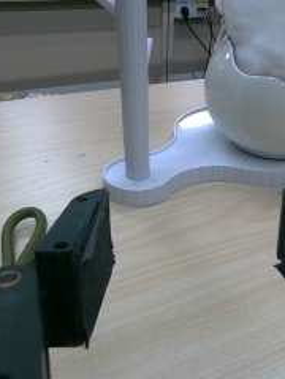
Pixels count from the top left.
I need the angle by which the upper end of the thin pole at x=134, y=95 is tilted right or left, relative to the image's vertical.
2° left
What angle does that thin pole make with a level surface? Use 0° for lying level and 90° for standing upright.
89°
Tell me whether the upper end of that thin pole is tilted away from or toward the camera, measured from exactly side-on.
Toward
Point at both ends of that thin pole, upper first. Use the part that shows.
x=130, y=0 and x=137, y=179
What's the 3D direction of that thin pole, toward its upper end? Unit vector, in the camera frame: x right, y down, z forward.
[-0.03, -0.84, -0.55]
